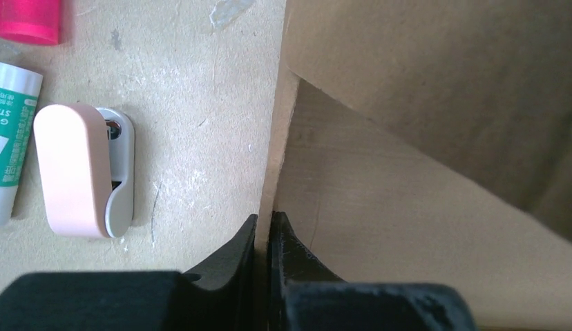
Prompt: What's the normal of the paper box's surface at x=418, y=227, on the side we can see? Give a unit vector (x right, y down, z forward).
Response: x=0.06, y=0.13, z=-0.99

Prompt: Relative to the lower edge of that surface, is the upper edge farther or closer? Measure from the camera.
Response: closer

